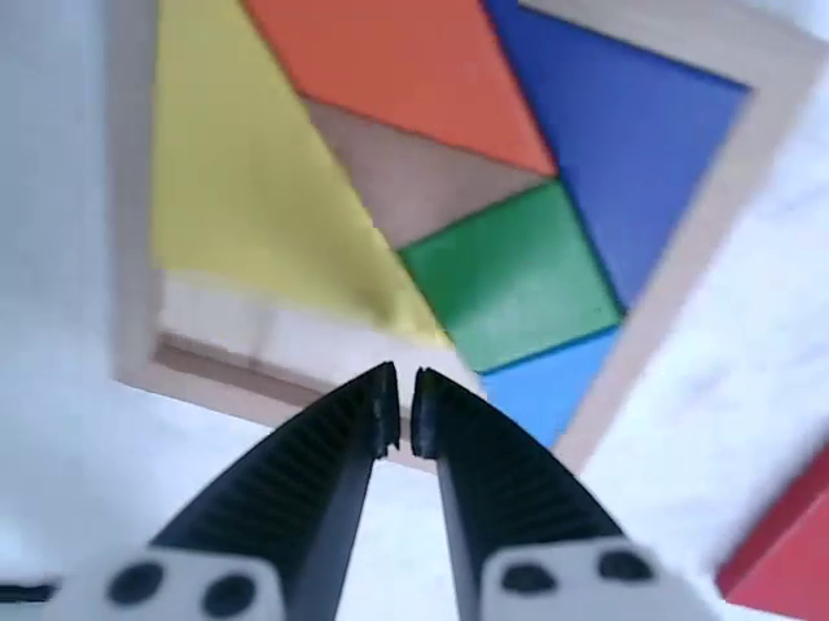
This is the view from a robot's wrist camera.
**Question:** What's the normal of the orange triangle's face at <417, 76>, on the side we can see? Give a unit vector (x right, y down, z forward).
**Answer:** x=-0.13, y=0.53, z=-0.84

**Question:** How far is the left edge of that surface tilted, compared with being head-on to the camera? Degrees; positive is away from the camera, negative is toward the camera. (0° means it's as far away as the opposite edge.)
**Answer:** 7

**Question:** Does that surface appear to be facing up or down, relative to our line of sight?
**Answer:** Down

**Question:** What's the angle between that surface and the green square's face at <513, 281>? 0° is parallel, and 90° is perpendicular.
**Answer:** 2°

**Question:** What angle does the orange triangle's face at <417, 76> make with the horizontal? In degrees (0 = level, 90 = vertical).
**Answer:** 3°

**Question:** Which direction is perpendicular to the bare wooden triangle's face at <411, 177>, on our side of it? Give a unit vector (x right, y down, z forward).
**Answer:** x=-0.12, y=0.50, z=-0.86

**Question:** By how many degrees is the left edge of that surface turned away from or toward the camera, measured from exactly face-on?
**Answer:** Away from the camera by 7°

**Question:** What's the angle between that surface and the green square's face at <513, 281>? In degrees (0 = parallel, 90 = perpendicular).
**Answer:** 0°

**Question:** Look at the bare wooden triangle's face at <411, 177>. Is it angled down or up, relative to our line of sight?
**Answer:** Down

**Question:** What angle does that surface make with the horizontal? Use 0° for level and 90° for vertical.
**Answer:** 1°

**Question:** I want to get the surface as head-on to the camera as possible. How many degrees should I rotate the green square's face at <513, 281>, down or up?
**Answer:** Turn it up by 27°

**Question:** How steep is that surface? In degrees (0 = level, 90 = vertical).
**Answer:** 1°

